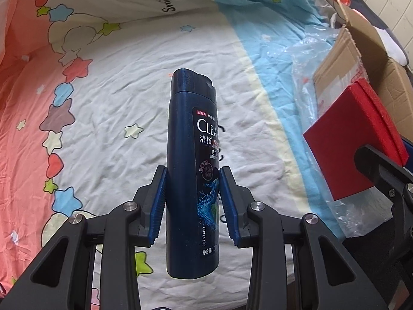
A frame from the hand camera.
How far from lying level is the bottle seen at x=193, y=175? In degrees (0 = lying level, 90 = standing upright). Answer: 3 deg
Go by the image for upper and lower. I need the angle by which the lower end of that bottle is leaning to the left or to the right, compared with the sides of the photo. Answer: To the left by 2 deg
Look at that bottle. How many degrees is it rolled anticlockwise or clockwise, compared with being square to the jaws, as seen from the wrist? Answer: Clockwise by 2 deg
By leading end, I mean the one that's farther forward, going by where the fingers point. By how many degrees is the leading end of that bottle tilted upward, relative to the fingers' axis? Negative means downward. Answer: 54
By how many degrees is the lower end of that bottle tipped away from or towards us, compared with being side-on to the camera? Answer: Towards us by 8 deg
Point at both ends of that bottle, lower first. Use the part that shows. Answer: x=190, y=279 and x=195, y=69
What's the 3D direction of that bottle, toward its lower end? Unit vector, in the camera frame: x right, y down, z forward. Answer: x=-0.01, y=0.98, z=-0.20
